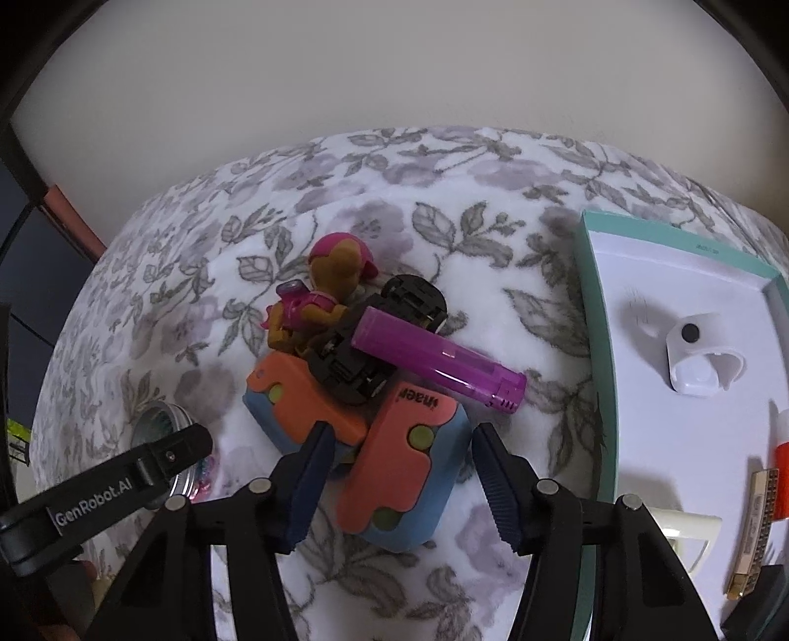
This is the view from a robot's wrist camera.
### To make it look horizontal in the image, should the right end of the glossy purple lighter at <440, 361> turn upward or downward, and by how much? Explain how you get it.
Ends: right <522, 398>; left <358, 324>
Result: Turn it up by 24 degrees.

